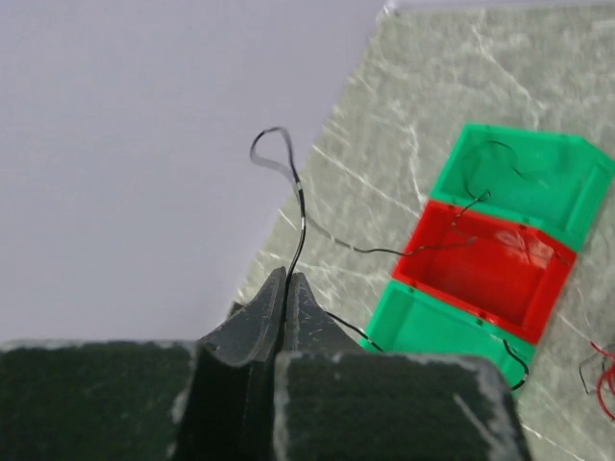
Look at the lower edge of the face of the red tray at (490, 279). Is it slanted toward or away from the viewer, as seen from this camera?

Toward

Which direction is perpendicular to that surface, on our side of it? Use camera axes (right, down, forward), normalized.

x=-0.54, y=-0.32, z=-0.78

